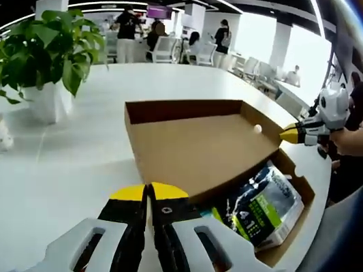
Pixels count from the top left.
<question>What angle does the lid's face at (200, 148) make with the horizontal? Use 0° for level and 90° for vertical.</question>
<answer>1 deg</answer>
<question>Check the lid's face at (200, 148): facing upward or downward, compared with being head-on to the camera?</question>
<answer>up</answer>
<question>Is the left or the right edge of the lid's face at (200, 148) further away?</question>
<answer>right</answer>
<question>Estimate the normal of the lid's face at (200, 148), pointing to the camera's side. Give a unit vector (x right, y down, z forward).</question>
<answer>(0.22, -0.75, -0.63)</answer>
